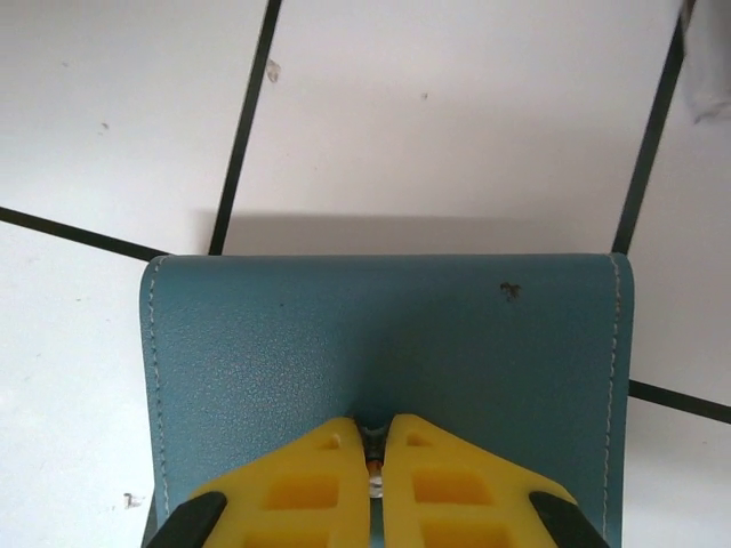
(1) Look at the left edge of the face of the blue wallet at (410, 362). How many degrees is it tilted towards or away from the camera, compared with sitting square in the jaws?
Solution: Away from the camera by 4 deg
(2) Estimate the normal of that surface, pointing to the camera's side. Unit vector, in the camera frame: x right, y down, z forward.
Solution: x=-0.09, y=0.05, z=-0.99
